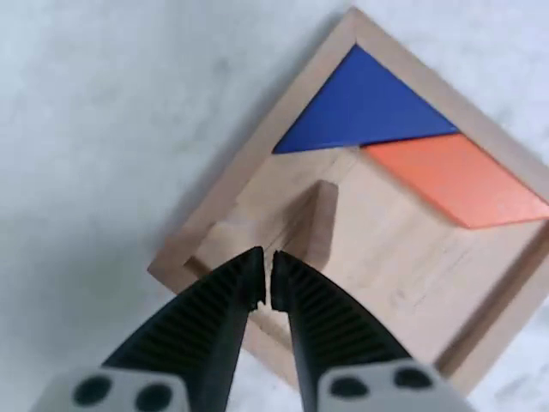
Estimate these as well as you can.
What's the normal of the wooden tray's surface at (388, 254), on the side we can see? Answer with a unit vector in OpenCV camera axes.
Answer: (0.05, 0.05, -1.00)
